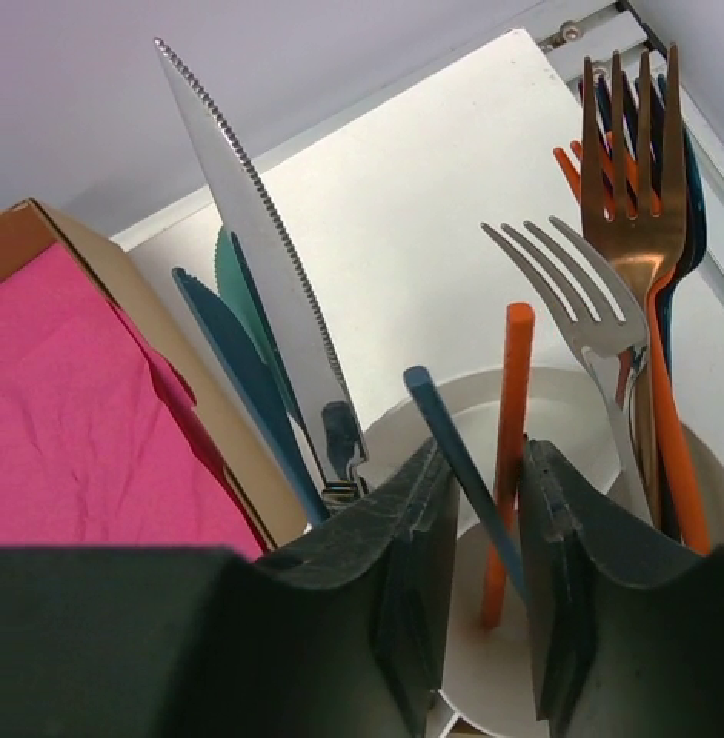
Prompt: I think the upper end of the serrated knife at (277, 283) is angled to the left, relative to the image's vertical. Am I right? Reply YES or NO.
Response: YES

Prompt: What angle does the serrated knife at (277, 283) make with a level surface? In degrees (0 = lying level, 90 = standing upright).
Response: 45 degrees.

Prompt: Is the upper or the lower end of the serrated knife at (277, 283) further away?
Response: The lower end.

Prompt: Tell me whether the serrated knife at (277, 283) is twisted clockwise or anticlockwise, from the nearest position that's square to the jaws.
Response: Anticlockwise.

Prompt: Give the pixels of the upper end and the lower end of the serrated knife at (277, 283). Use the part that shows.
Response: (175, 35) and (363, 493)

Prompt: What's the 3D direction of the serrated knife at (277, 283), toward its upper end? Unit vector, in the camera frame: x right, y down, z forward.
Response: [-0.28, -0.80, -0.52]

